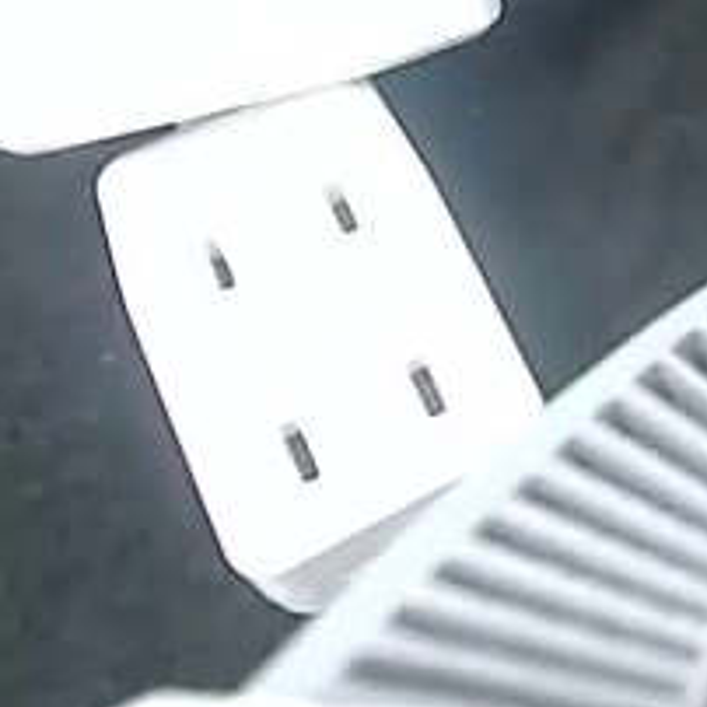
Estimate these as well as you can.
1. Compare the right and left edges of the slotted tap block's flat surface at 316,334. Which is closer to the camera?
Right.
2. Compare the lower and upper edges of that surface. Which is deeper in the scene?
Upper.
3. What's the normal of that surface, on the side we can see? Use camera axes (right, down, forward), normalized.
(-0.24, -0.30, -0.92)
